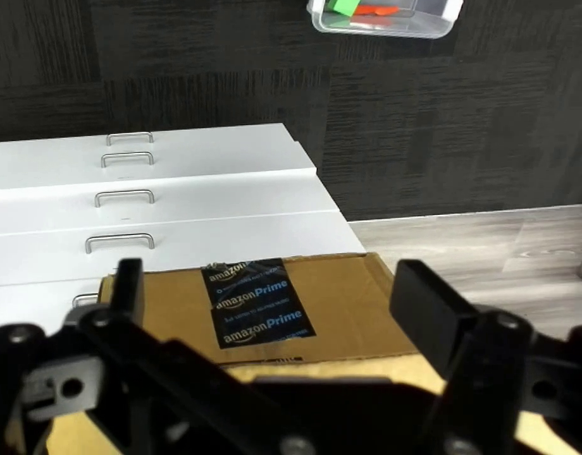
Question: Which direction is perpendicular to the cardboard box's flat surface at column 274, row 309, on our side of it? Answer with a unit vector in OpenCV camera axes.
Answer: x=0.06, y=-0.83, z=-0.56

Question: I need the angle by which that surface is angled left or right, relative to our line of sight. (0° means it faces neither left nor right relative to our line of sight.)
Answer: 5 degrees right

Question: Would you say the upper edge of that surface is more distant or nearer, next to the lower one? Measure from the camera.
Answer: more distant

